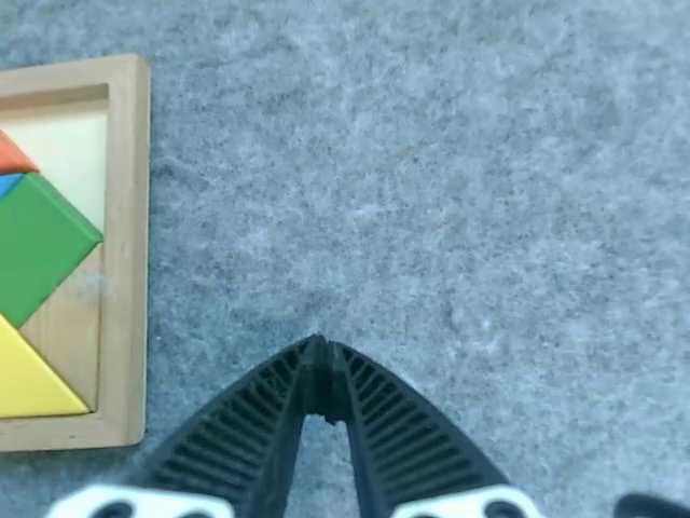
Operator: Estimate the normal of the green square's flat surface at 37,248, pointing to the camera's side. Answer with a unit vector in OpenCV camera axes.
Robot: (-0.11, -0.18, -0.98)
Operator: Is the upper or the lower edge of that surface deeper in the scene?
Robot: Upper
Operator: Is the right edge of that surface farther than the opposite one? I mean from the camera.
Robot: No
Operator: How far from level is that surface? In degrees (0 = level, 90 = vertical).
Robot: 2°
